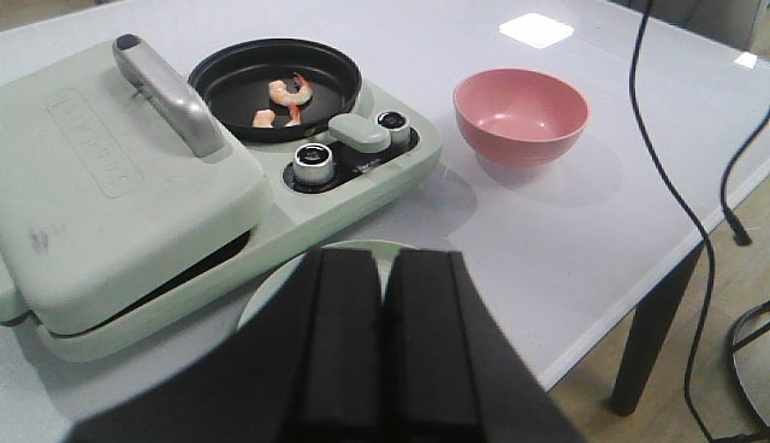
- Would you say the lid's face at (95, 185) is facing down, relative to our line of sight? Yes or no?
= No.
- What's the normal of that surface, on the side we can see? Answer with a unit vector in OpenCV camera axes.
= (-0.05, -0.61, -0.79)
